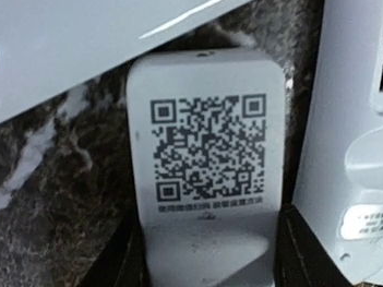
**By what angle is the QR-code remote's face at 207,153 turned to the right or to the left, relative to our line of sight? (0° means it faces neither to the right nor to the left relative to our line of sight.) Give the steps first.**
Normal (right, down, forward): x=0.10, y=0.40, z=-0.91
Result: 9° right

